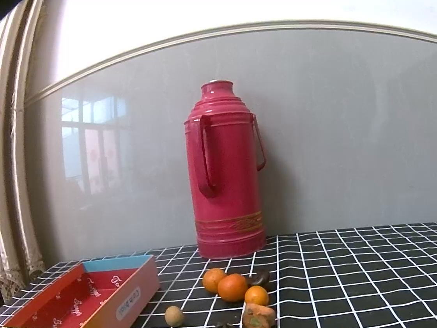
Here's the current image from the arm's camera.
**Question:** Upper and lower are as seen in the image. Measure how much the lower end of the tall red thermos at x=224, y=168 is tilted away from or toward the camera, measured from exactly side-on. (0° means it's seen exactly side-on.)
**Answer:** 1° away

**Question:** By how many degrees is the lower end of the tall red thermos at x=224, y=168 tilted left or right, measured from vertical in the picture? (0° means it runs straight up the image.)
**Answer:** 4° right

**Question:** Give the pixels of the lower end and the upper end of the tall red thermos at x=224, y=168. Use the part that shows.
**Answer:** x=232, y=257 and x=221, y=79

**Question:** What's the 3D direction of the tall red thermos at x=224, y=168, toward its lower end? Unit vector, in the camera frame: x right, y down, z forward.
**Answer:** x=0.08, y=1.00, z=0.00

